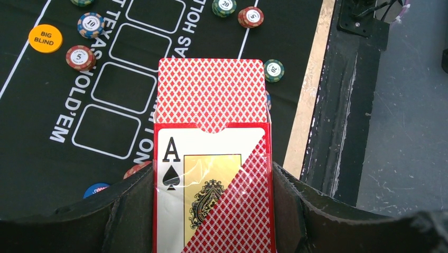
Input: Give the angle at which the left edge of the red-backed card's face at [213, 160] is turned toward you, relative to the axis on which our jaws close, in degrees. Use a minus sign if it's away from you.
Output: 4
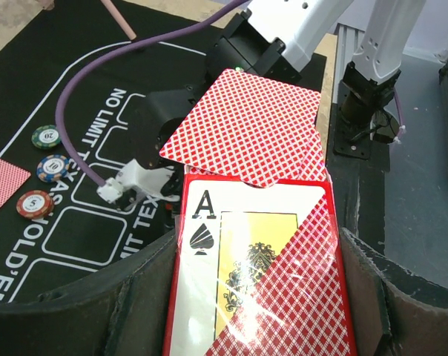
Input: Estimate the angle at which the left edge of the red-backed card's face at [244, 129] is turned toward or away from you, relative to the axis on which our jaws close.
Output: toward me by 9 degrees
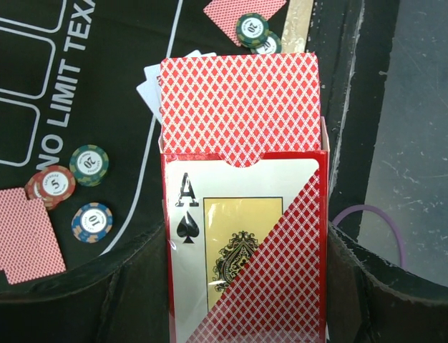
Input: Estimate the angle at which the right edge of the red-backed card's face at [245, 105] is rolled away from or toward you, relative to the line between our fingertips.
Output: toward me by 1 degree
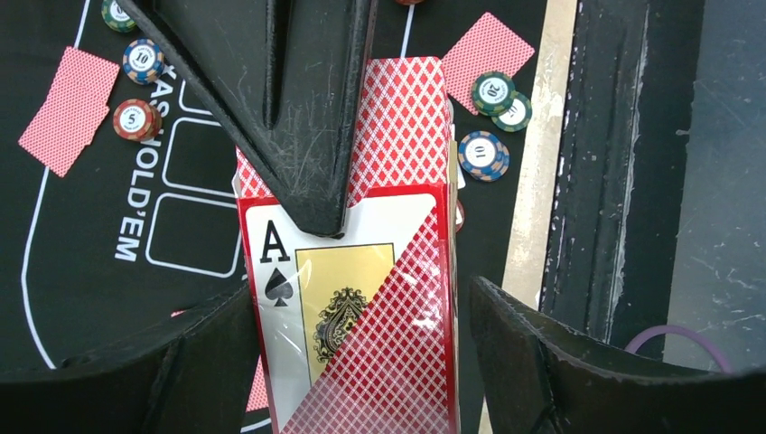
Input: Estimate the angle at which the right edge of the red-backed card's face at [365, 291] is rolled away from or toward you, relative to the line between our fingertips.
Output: toward me by 5 degrees
